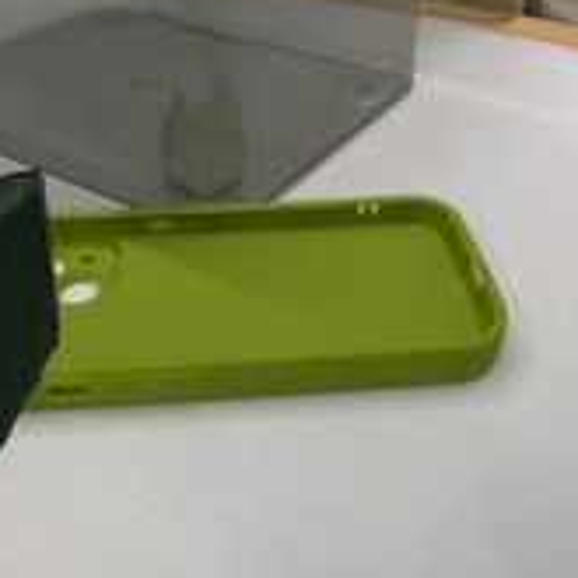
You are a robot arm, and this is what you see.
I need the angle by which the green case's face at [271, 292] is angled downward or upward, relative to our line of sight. up by 49 deg
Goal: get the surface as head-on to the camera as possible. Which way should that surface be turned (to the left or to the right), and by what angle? turn it right by 4 deg
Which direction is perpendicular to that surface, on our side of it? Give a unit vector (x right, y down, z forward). [-0.03, -0.76, -0.65]
